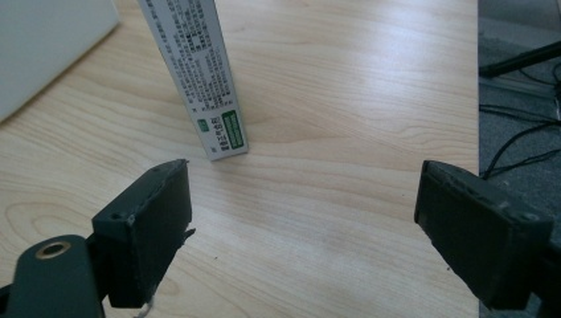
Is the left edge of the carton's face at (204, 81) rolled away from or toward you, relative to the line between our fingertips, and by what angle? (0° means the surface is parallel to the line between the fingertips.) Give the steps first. Normal (right, down, forward): (0.27, 0.80, -0.54)
Line between the fingertips: (1.00, 0.01, 0.01)
Result: toward by 16°
